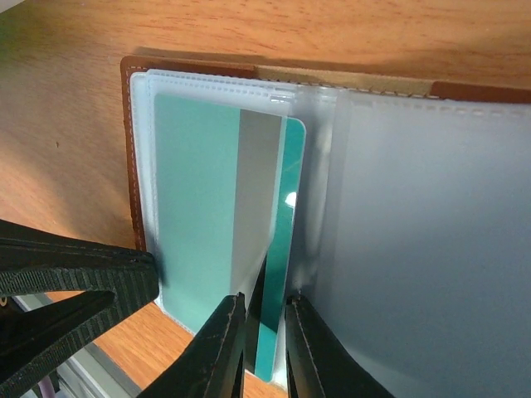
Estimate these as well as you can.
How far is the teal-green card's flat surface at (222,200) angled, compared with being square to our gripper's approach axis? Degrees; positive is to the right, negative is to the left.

-36

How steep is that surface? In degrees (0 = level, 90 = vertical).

2°

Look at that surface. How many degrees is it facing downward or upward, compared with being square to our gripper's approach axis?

up by 8°

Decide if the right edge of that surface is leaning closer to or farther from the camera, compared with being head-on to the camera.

closer

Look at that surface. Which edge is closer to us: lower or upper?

upper

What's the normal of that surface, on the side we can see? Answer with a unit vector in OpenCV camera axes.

x=-0.59, y=0.26, z=-0.77

